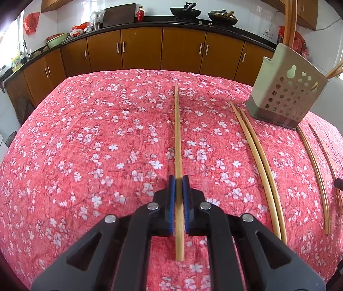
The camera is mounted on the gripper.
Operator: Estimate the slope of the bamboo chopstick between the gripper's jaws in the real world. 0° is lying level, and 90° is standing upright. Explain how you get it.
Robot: Ends: upper (176, 84); lower (180, 260)
Axis, lower to upper (right, down, forward): x=0.01, y=-0.77, z=0.64
Up: x=0.06, y=-0.62, z=-0.78
Result: 1 deg.
